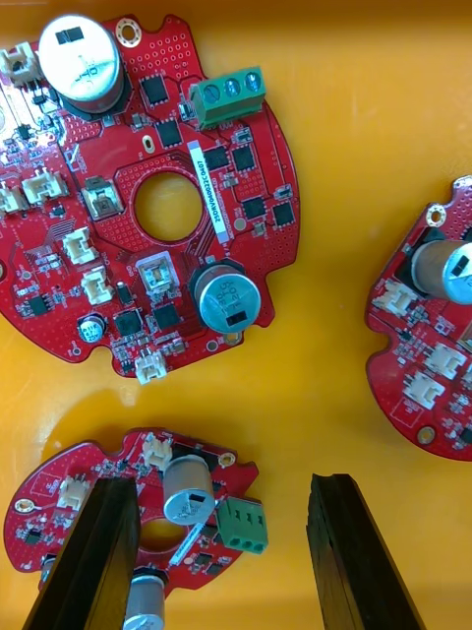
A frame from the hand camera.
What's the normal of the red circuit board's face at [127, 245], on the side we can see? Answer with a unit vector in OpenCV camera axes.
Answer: (0.22, 0.28, -0.93)
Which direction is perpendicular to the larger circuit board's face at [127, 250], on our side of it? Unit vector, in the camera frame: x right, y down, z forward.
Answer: (0.22, 0.28, -0.93)
